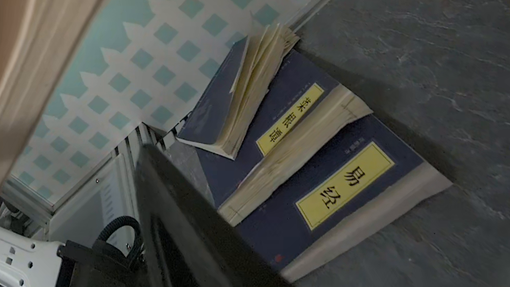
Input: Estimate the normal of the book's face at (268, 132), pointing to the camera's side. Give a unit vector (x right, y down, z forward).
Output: [-0.68, -0.54, -0.49]
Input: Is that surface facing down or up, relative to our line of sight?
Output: Up.
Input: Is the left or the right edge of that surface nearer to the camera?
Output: The right edge.
